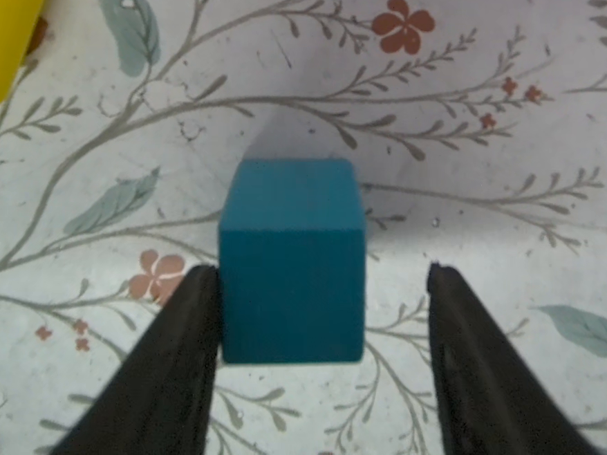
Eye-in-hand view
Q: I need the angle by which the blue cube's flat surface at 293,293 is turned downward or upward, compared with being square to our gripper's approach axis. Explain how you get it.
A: Normal (right, down, forward): [0.02, 0.45, -0.89]
Fingers: [0.02, -0.75, 0.66]
Result: 22 degrees upward.
